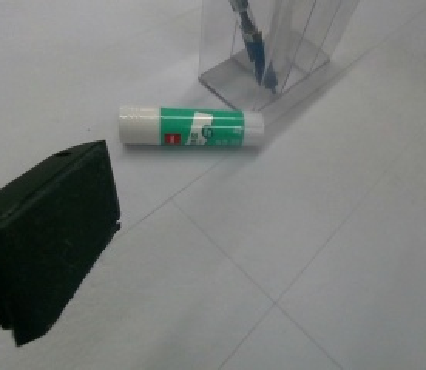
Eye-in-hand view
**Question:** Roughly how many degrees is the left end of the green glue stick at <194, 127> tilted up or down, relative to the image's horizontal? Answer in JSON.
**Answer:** {"direction": "up", "degrees": 2}

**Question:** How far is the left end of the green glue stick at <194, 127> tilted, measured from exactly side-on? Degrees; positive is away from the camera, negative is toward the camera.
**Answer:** -5

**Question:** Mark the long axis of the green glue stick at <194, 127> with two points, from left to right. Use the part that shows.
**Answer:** <119, 124> and <263, 130>

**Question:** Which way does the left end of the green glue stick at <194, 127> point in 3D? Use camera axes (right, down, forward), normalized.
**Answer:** [-0.99, 0.00, -0.13]

